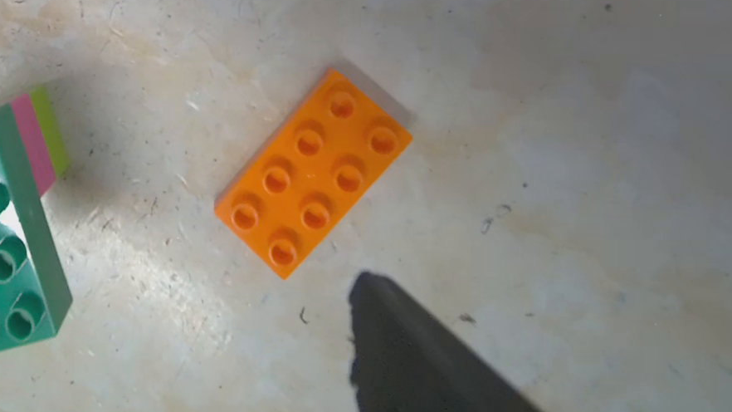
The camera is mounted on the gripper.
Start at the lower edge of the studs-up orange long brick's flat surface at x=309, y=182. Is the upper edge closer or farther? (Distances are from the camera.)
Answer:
Closer.
